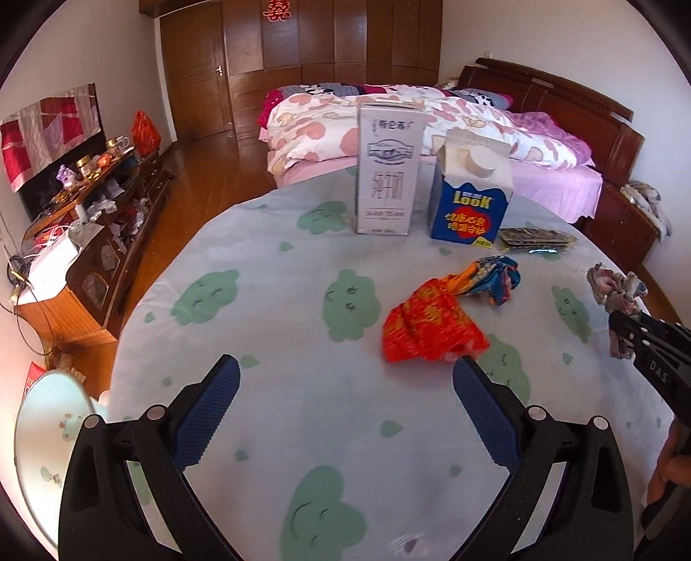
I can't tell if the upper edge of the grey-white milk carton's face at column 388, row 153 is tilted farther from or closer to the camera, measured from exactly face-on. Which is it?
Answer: closer
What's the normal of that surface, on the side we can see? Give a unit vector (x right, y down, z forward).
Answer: (-0.03, 0.72, -0.69)
